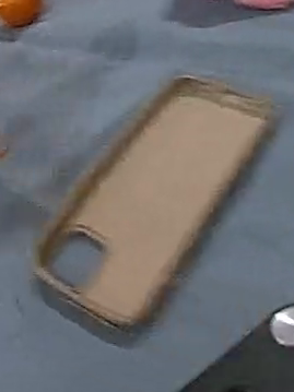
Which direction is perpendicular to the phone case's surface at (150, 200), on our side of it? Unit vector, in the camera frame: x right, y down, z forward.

(-0.36, -0.62, -0.70)

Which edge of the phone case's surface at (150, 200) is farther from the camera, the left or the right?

Left

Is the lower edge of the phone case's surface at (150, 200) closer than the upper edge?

Yes

